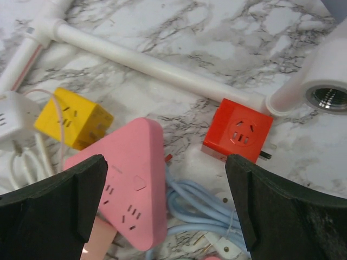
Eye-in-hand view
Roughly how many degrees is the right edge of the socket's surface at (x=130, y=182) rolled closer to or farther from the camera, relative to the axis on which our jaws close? Closer by 22°.
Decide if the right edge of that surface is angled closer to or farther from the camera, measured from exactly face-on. Closer.
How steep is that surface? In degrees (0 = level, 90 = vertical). 18°.
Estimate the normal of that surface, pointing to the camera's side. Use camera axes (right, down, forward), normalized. (-0.38, -0.15, -0.91)
